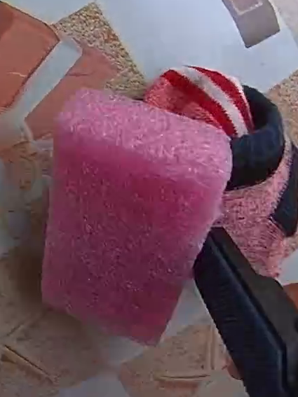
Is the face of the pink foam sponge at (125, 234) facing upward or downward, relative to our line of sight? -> down
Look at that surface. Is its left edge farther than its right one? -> yes
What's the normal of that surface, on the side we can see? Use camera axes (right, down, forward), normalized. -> [-0.22, 0.54, -0.81]
